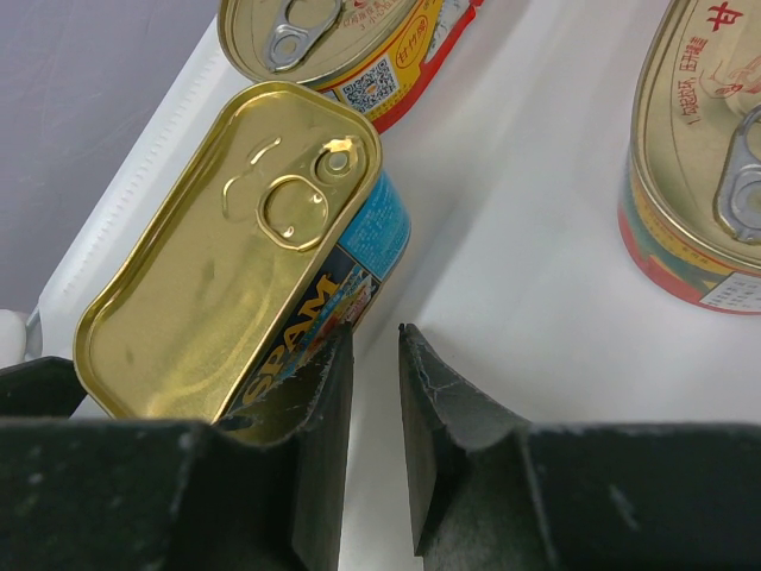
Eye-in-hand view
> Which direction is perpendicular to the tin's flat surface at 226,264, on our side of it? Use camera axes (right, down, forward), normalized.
x=-0.28, y=-0.24, z=-0.93
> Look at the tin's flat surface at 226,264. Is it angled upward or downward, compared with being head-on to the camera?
upward
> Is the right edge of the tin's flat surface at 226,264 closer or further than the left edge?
closer
